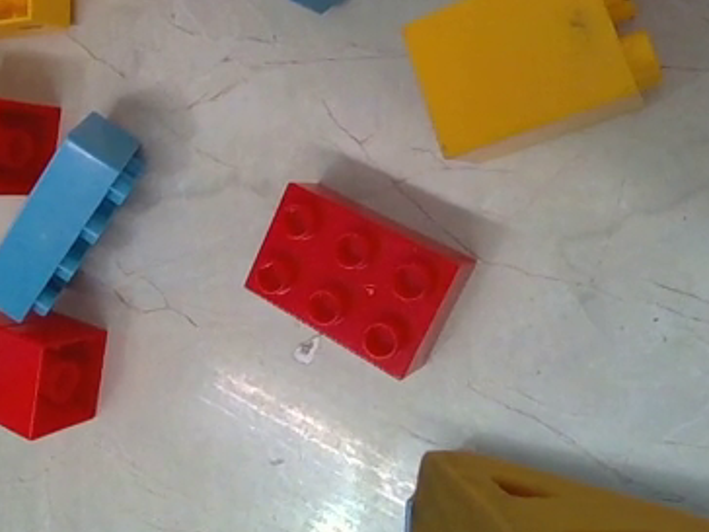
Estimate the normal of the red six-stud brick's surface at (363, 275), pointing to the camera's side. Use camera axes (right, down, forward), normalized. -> [-0.32, 0.05, -0.95]
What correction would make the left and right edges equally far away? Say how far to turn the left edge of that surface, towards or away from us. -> Turn it towards us by 18 deg.
